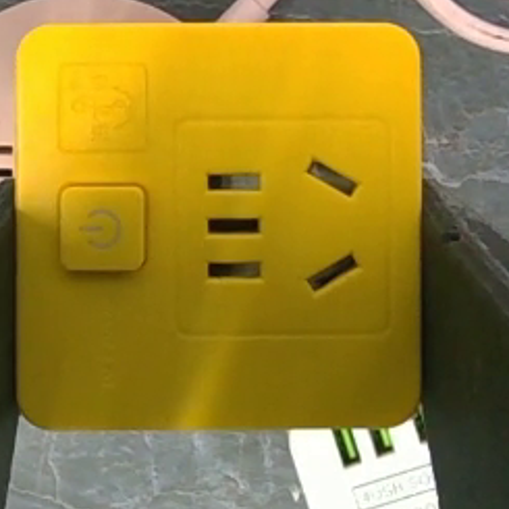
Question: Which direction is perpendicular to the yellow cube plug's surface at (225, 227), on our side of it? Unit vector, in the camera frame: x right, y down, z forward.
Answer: (0.03, 0.16, -0.99)

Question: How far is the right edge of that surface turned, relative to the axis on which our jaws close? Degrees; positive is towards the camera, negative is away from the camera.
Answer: 0

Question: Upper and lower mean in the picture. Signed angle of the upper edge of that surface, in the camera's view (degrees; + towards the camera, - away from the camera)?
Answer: 8

